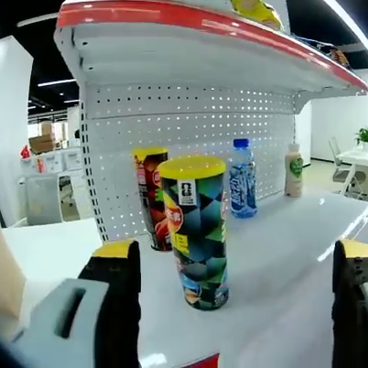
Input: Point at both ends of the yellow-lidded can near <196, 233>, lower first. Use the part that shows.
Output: <207, 309> and <191, 156>
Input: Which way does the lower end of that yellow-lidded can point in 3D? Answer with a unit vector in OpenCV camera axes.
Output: (0.06, 0.95, 0.31)
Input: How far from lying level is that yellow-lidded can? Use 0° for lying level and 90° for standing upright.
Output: 89 deg.
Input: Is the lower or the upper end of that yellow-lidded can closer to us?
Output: The upper end.
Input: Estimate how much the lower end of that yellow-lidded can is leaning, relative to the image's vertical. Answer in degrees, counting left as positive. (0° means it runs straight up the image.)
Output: -6
